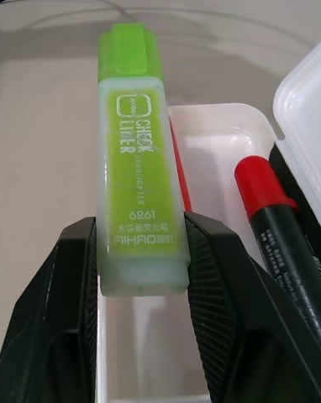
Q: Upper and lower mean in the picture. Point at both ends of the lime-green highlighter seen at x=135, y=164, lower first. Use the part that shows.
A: x=144, y=295 and x=124, y=23
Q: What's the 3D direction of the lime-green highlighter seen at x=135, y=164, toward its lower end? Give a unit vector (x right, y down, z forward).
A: [0.10, 0.87, -0.49]
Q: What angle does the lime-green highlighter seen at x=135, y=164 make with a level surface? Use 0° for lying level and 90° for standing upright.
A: 7 degrees
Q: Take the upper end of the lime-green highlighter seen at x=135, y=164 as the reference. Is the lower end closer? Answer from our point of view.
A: Yep
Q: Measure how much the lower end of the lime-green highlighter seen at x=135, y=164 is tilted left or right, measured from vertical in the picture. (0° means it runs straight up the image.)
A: Right by 4 degrees
